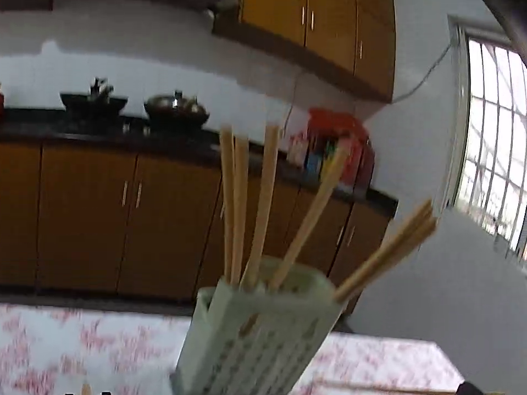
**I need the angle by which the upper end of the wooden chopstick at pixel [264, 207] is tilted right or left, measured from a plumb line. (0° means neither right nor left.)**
6° left.

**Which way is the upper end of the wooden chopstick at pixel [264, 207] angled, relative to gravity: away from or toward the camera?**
Toward.

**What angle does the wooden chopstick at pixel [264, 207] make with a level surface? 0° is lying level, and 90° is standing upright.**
61°.

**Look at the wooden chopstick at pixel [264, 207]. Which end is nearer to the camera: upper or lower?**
Upper.

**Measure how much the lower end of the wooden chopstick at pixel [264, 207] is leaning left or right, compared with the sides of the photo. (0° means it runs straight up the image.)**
9° left.

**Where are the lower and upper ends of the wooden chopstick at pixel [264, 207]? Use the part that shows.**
[247, 290] and [273, 124]

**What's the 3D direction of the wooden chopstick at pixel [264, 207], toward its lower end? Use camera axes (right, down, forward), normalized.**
x=-0.14, y=0.79, z=0.60

